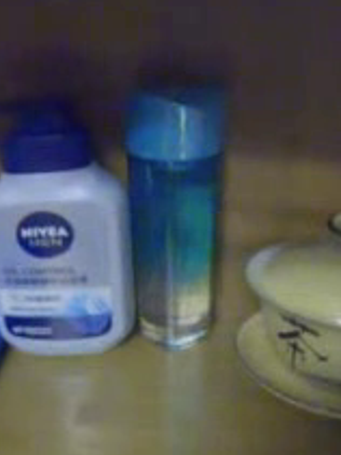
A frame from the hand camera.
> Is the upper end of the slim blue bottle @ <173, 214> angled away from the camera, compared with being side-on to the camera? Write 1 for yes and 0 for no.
0
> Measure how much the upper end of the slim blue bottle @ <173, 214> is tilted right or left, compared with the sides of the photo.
1° right
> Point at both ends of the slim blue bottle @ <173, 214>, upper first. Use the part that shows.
<176, 86> and <171, 346>
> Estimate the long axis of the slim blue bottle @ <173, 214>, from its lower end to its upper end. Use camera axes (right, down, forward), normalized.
[0.01, -0.89, -0.45]
